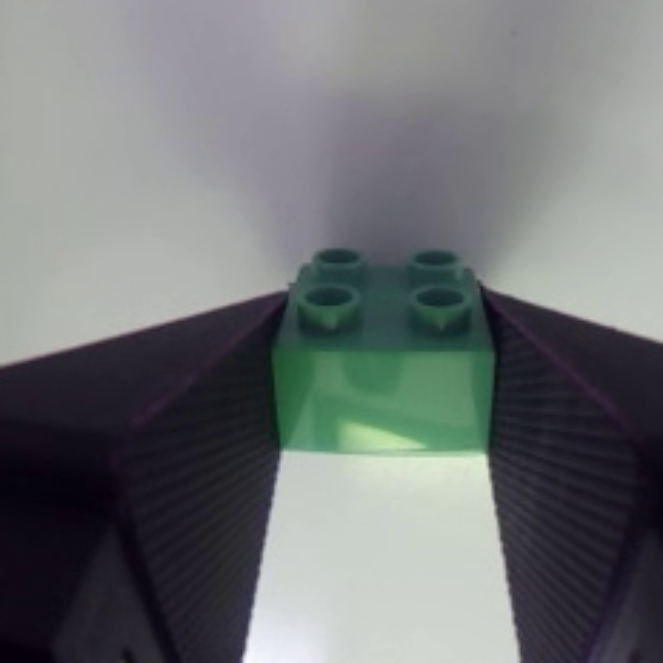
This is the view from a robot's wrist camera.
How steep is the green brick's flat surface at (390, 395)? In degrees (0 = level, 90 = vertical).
2 deg
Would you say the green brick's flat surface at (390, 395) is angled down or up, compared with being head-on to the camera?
Down
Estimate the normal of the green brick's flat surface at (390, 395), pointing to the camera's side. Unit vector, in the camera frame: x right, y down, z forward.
x=-0.11, y=0.43, z=-0.90
